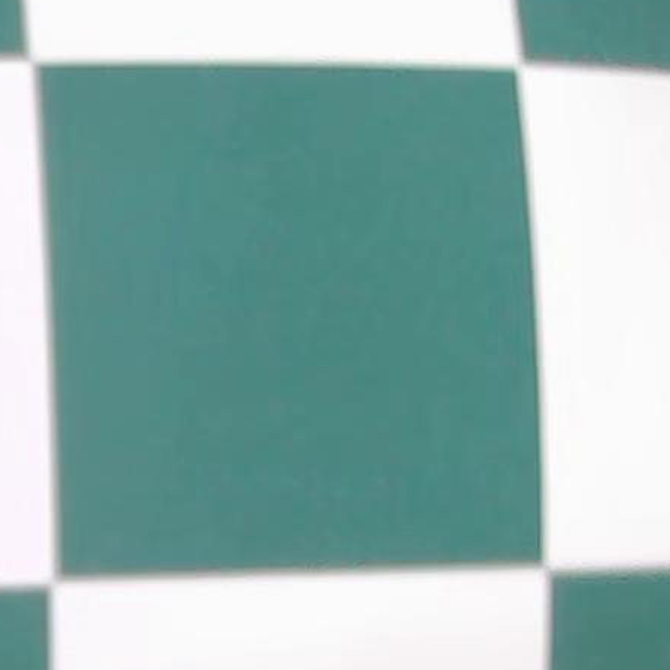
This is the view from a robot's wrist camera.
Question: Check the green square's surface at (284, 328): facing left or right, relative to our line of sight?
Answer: Right

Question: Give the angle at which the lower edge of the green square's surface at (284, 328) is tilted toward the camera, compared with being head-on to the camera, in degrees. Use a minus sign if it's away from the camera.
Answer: 4

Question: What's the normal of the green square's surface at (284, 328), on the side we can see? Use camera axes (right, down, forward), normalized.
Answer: (0.21, -0.06, -0.98)

